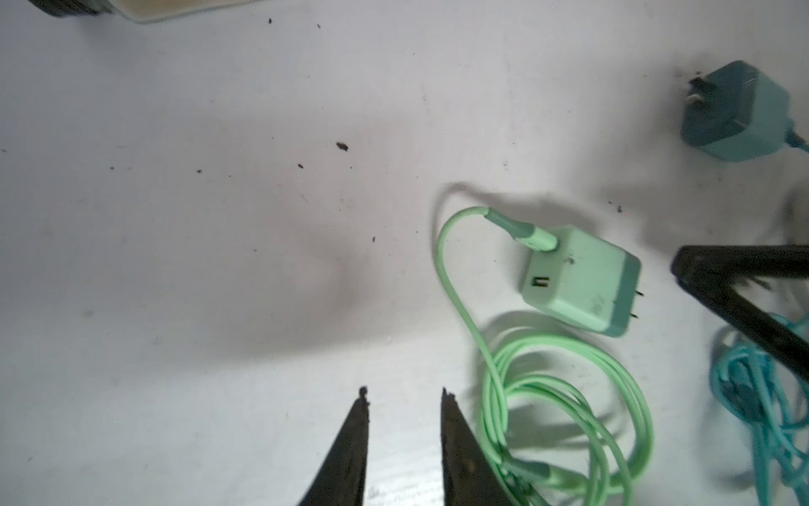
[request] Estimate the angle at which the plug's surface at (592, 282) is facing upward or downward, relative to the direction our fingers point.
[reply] 34° upward
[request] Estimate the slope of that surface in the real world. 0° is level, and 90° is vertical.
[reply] 3°
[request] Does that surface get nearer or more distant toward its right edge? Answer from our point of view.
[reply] More distant
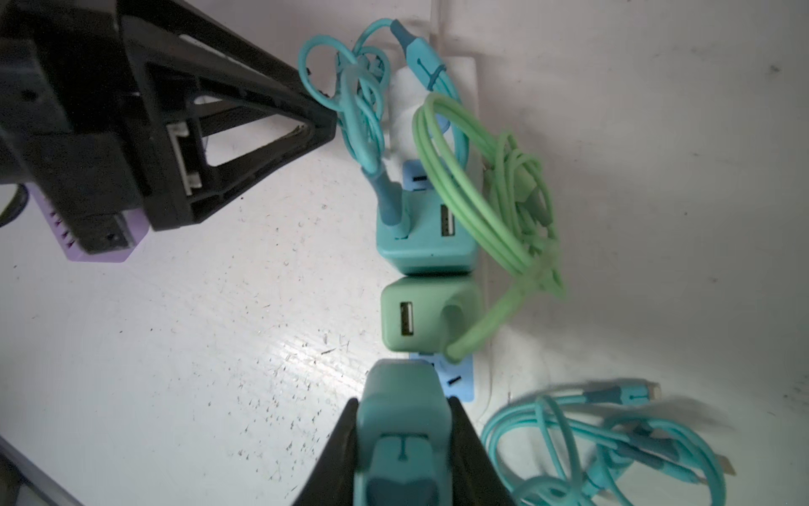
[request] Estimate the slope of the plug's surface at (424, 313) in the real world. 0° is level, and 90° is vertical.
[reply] 5°
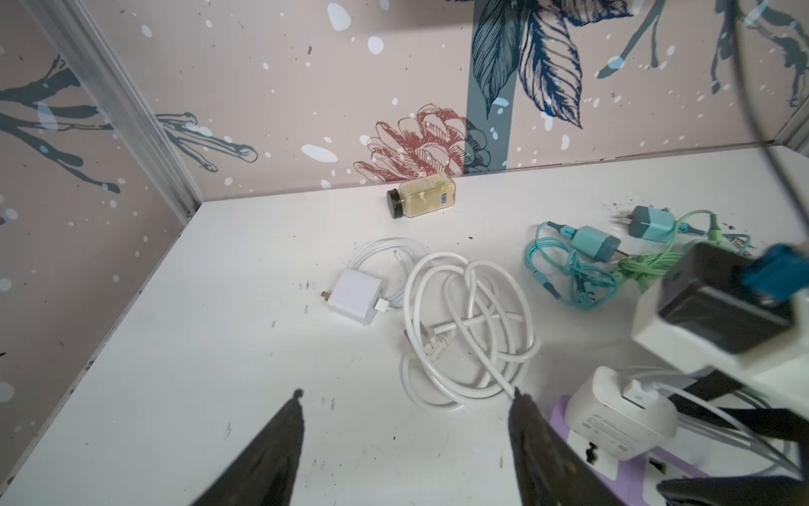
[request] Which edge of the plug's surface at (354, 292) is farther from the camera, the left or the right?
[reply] The left edge
